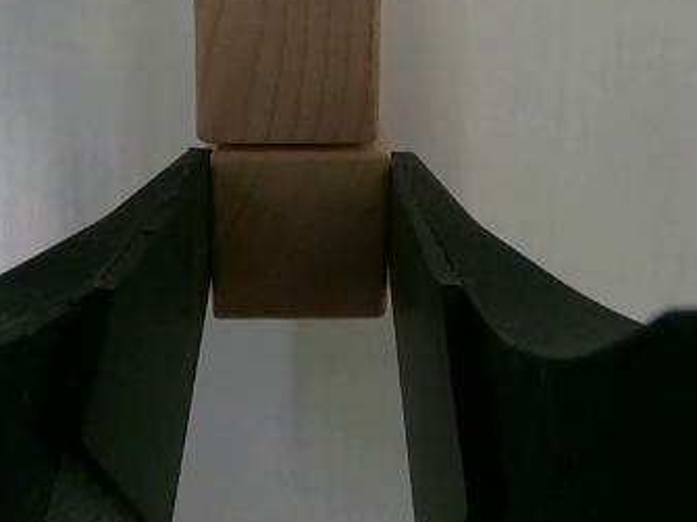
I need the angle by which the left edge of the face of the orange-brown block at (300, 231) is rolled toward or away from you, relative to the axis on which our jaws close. toward by 2 deg
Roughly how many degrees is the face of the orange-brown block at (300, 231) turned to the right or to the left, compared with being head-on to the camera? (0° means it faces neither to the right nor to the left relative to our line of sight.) 0 deg
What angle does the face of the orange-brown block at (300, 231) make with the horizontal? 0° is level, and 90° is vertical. 0 deg
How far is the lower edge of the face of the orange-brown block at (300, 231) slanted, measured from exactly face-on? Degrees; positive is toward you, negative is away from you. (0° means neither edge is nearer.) -22
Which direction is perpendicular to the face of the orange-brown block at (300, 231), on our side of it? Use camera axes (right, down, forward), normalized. (0.05, 0.40, -0.92)
